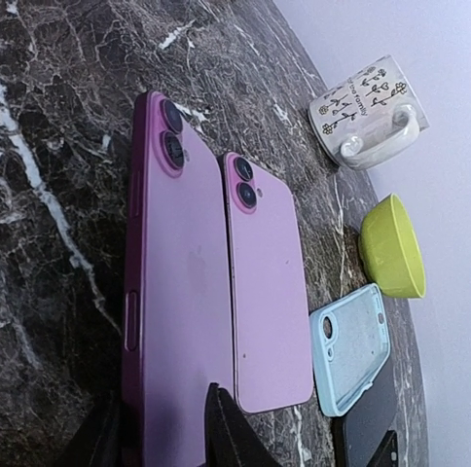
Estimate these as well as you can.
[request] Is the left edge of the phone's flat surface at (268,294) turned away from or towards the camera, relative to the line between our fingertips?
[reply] towards the camera
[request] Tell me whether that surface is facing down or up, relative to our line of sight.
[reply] up
